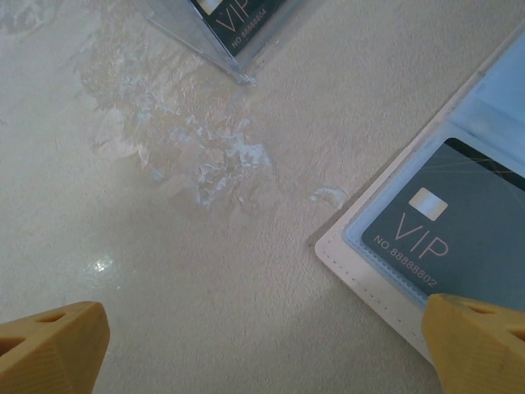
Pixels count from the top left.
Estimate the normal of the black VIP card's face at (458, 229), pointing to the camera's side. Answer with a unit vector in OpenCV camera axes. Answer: x=-0.28, y=-0.29, z=-0.91
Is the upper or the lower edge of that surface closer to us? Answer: lower
